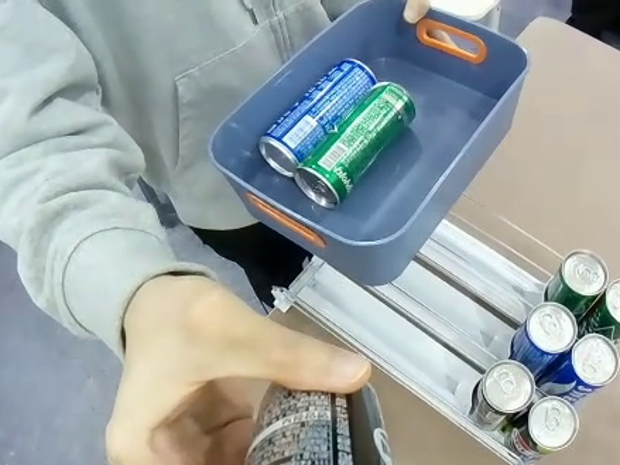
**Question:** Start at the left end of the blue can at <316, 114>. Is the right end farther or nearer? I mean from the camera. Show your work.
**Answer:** Ends: right <366, 67>; left <267, 162>
Axis, left to right (right, down, forward): [0.63, -0.72, 0.30]
Result: Farther.

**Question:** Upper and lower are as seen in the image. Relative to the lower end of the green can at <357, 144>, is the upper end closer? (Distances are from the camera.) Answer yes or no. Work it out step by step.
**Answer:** Ends: upper <406, 91>; lower <309, 198>
Axis, lower to upper (right, down, forward): [0.60, -0.73, 0.33]
Result: No.

